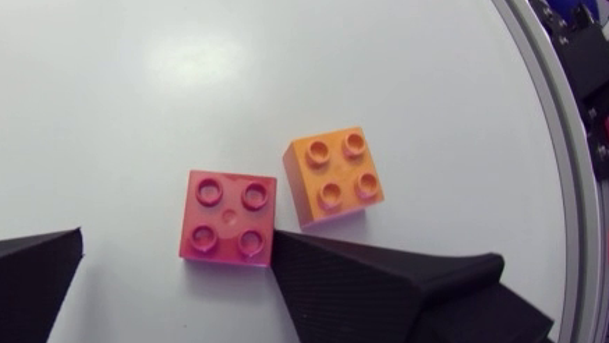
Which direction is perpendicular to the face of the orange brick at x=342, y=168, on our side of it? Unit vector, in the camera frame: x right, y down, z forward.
(0.26, -0.29, -0.92)

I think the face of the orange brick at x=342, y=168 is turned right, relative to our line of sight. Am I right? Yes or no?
Yes

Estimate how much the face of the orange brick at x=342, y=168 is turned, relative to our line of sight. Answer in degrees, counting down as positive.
-19

